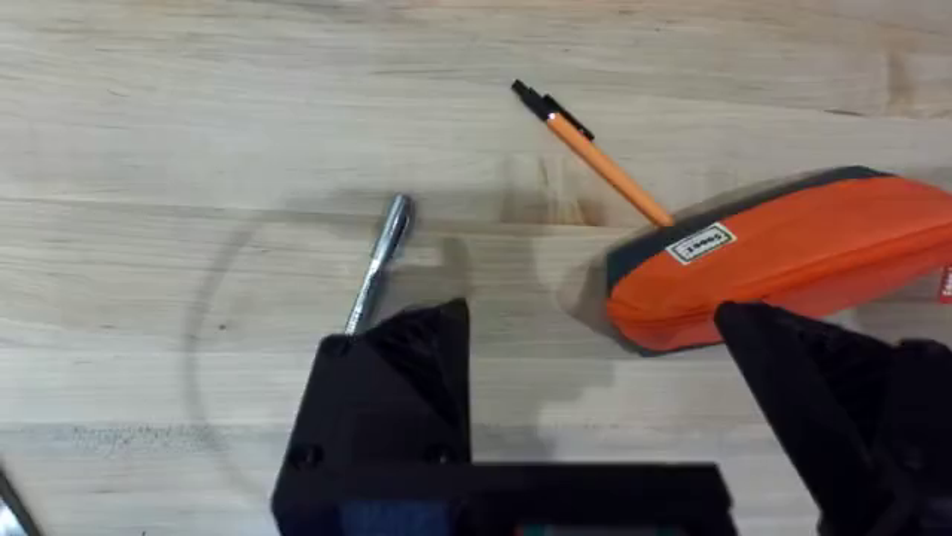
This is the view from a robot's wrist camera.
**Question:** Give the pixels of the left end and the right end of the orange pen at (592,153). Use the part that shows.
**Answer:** (515,80) and (670,226)

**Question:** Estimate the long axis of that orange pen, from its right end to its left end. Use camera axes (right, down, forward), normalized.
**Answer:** [-0.74, -0.66, -0.09]

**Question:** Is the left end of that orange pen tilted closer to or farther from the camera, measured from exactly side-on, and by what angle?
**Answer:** Closer to the camera by 7°.

